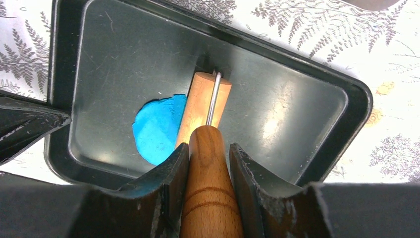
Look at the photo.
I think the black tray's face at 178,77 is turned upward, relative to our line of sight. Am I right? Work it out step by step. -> Normal (right, down, forward): [0.01, 0.42, -0.91]
Result: No.
